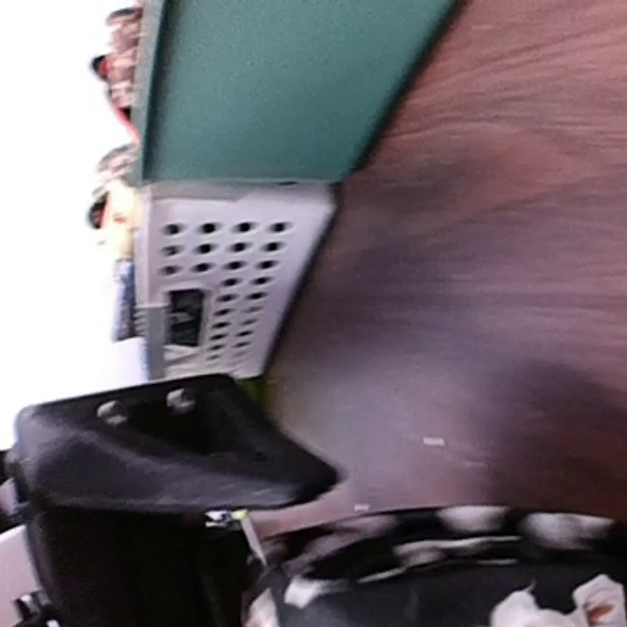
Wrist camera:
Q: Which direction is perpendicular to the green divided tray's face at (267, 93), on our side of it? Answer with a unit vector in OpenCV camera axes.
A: x=0.18, y=0.90, z=-0.40
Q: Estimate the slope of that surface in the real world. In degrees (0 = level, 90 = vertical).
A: 84 deg
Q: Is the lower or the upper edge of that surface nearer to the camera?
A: the upper edge
